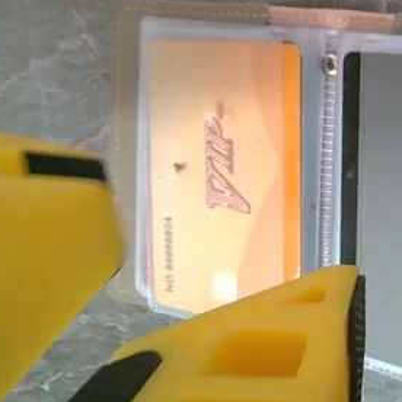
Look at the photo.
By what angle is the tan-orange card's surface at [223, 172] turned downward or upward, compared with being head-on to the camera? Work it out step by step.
Normal (right, down, forward): (-0.62, 0.25, -0.75)
Result: 15° down
